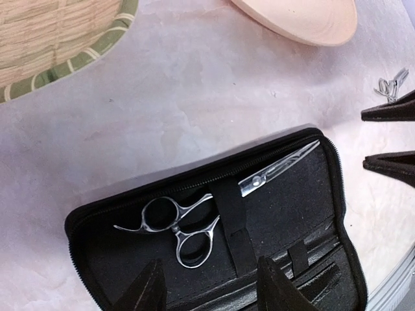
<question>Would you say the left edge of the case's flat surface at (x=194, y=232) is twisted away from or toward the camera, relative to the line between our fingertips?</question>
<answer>Toward.</answer>
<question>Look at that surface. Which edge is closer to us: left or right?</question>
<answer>Left.</answer>
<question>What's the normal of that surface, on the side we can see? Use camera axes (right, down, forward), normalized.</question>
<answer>[0.32, 0.00, -0.95]</answer>
